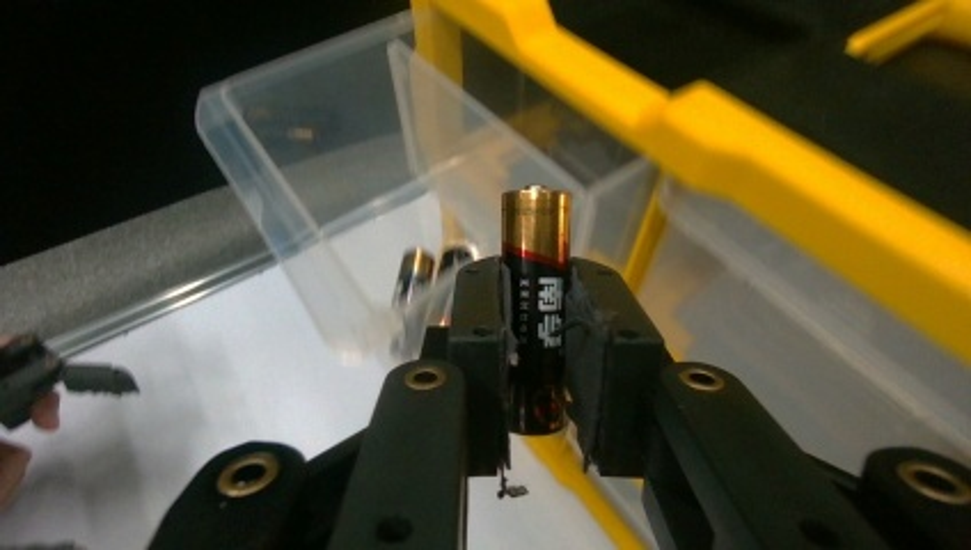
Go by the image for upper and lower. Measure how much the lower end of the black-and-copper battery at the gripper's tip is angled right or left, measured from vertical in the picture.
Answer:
Right by 1°.
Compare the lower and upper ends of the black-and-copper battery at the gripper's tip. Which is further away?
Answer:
Lower.
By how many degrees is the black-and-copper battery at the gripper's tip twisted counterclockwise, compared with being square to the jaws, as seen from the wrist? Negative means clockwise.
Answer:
2
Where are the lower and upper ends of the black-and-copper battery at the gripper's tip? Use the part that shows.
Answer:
(538, 434) and (534, 186)
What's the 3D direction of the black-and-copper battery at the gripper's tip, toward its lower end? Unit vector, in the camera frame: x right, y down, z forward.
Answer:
x=0.03, y=0.98, z=0.19
